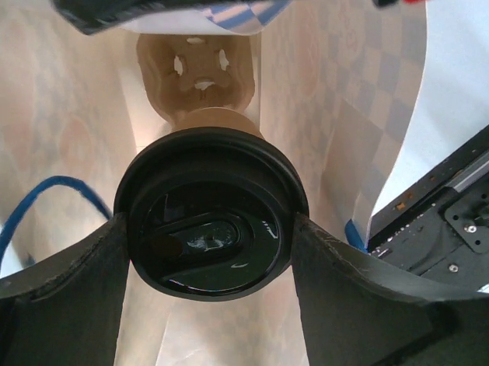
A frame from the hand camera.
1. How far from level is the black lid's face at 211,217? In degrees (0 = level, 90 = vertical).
15 degrees
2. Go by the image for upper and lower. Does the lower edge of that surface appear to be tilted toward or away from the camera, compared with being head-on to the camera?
Away from the camera
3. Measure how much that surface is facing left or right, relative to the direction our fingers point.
2 degrees left
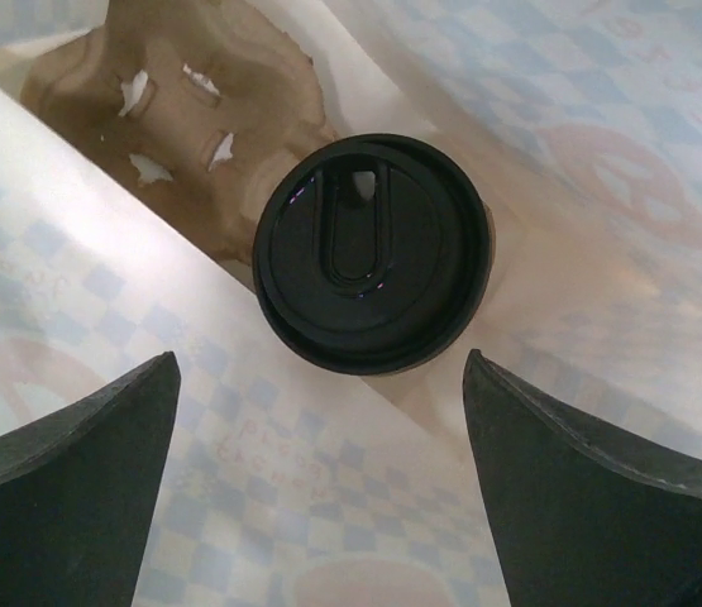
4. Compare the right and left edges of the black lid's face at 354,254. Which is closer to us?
The right edge
